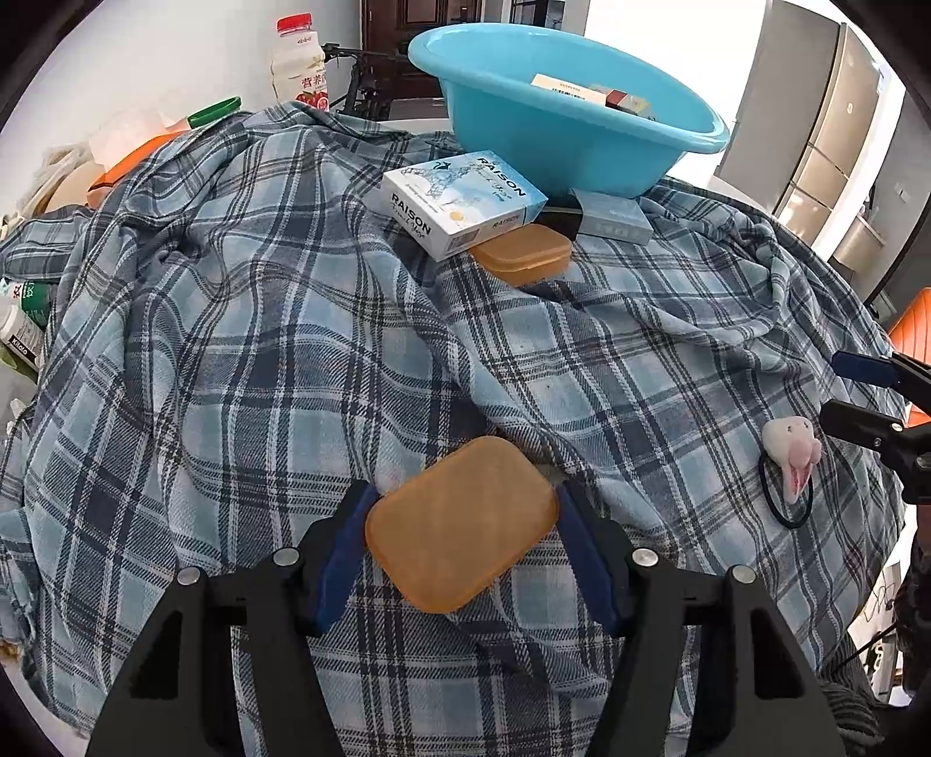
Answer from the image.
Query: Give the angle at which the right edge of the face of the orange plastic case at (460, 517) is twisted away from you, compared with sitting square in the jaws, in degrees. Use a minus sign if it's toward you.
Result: 5
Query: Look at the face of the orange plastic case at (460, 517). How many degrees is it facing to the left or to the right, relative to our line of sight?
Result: to the right by 5°
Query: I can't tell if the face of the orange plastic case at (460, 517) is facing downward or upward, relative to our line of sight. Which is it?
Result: upward
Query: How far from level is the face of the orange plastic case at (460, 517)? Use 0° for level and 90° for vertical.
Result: 8°
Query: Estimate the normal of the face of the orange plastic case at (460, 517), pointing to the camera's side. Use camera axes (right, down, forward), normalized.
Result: x=0.10, y=-0.67, z=-0.74
